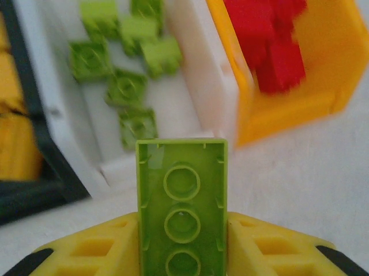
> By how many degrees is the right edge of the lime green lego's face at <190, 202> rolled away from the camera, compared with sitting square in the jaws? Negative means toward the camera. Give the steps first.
Normal (right, down, forward): [-0.07, 0.00, -1.00]
Line between the fingertips: [1.00, -0.01, 0.01]
Result: -5
